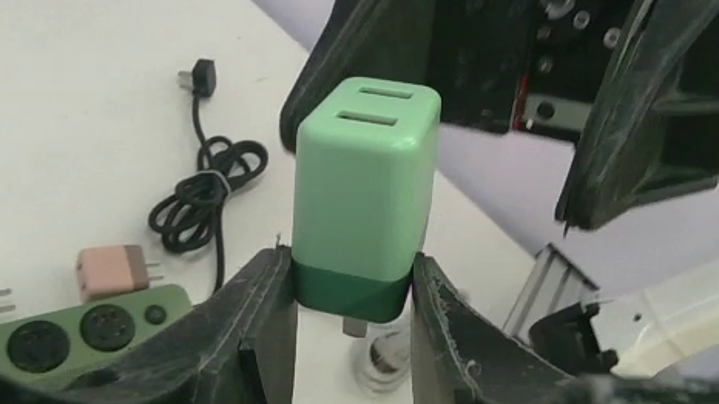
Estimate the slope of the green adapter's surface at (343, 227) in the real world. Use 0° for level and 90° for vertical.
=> 79°
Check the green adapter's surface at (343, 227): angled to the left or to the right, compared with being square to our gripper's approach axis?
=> left
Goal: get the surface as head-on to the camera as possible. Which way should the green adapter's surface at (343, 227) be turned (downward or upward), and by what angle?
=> turn it up by 27°
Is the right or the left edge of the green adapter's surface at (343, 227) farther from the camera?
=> left
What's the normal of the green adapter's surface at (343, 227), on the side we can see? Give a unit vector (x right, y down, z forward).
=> x=-0.24, y=0.40, z=-0.89
